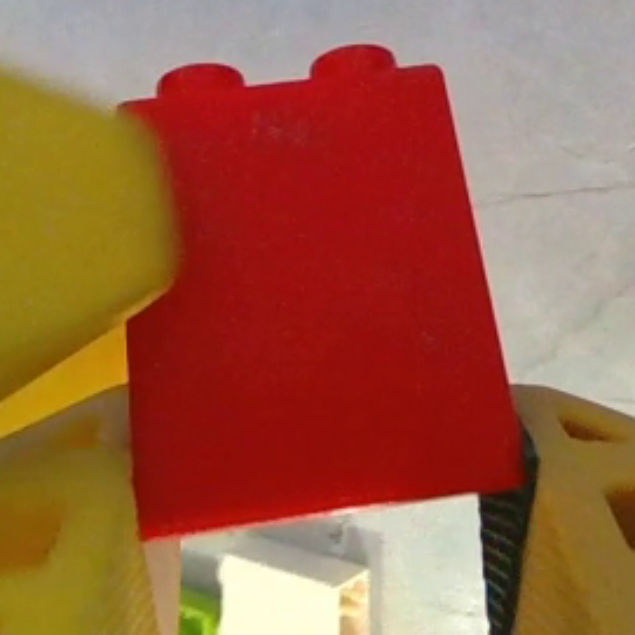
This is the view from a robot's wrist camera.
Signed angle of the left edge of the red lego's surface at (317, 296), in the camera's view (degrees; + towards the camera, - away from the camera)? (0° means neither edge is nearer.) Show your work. Normal (right, down, forward): x=0.01, y=-0.10, z=-1.00
Result: 1
